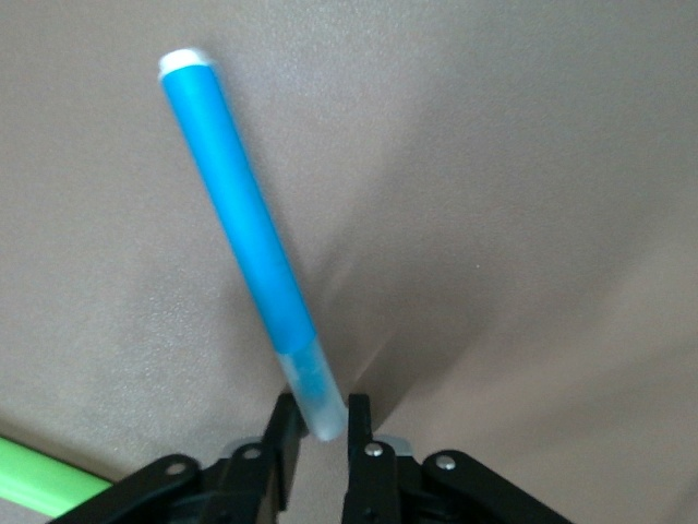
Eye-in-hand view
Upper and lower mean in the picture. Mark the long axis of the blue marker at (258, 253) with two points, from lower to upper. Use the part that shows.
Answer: (335, 437) and (175, 51)
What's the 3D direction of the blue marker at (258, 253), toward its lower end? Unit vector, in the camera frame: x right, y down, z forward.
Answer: x=0.34, y=0.92, z=0.22
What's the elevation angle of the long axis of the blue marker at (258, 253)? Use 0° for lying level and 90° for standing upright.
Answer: 1°
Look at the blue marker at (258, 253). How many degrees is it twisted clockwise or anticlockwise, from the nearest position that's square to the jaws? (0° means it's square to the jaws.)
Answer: anticlockwise by 19°
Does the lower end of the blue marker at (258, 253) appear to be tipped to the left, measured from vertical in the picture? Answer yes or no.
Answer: no
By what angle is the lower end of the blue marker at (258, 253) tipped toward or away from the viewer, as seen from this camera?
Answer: away by 9°
